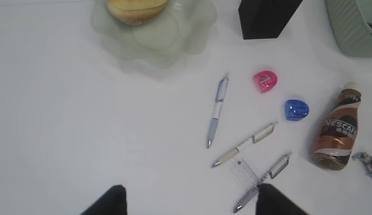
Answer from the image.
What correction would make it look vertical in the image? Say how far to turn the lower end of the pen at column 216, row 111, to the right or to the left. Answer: Turn it 13 degrees right
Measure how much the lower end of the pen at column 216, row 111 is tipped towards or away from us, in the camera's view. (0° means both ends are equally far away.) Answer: 23 degrees towards
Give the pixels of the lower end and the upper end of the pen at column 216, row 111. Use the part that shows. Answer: column 208, row 148 and column 225, row 73
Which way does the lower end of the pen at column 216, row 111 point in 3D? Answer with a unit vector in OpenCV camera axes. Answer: x=-0.25, y=0.90, z=-0.37
